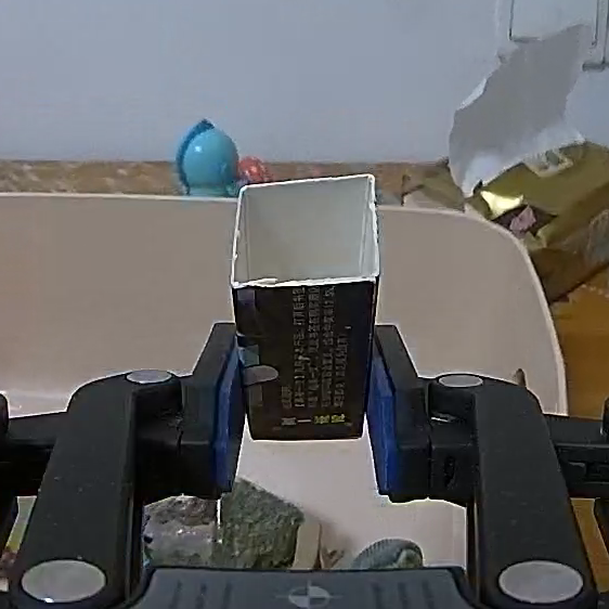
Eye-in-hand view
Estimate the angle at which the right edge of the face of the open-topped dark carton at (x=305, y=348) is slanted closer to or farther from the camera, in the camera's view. closer to the camera by 1 deg
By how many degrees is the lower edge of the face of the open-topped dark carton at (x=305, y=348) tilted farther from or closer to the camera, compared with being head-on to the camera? farther from the camera by 38 deg
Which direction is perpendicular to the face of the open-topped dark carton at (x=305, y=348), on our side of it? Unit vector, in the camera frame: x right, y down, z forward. x=-0.01, y=0.57, z=-0.82
